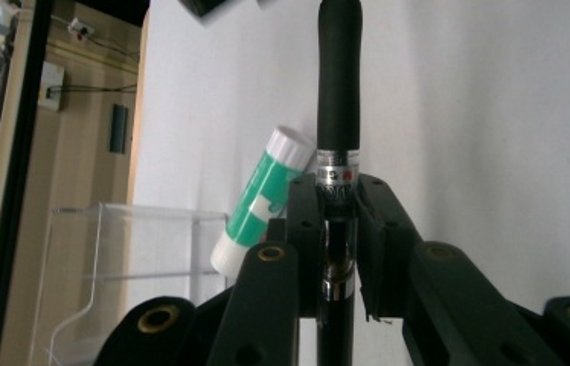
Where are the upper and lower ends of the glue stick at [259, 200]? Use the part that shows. [299, 132] and [218, 271]
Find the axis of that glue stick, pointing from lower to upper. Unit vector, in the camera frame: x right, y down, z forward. [0.49, -0.80, -0.34]
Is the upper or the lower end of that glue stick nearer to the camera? The upper end.
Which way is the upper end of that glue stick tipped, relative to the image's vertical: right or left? Right.
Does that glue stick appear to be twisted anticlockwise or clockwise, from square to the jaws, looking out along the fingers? Clockwise.
